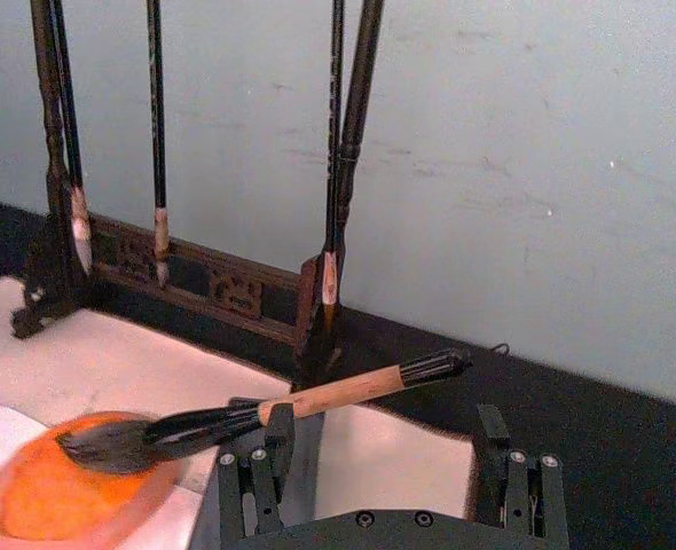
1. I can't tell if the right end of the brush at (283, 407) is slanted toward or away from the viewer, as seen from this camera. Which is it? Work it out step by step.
Ends: right (468, 356); left (58, 468)
Axis, left to right (right, down, forward): x=0.92, y=-0.30, z=-0.25
Result: toward the viewer
